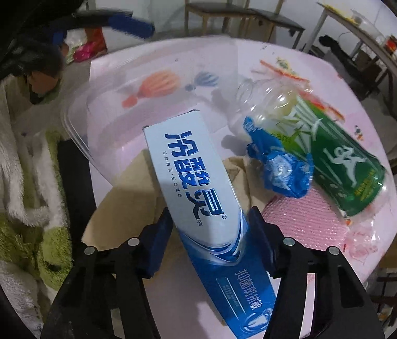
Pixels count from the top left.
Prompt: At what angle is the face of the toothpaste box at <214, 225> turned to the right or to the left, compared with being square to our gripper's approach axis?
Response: 1 degree to the right.

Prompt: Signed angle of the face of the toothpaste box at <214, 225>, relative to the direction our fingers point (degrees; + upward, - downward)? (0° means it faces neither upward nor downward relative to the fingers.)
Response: 29

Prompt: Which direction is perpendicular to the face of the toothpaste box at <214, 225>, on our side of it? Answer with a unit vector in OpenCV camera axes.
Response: [-0.06, -0.25, -0.96]

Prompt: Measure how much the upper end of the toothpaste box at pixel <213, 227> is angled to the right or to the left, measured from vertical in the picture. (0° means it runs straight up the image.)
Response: 23 degrees to the left.

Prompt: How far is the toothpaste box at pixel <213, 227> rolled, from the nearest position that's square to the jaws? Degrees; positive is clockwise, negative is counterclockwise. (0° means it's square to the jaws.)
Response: -25

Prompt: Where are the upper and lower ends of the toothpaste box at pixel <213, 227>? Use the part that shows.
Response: <171, 116> and <261, 332>

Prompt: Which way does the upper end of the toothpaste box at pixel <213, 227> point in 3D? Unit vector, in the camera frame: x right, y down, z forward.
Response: [-0.35, -0.90, 0.26]

